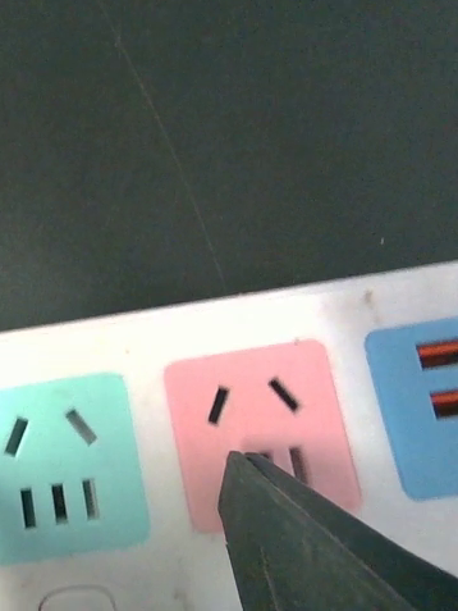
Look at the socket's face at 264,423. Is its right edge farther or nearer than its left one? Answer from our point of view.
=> Farther.
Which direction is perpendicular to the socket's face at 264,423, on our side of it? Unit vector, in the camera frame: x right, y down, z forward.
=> [0.30, -0.18, -0.94]
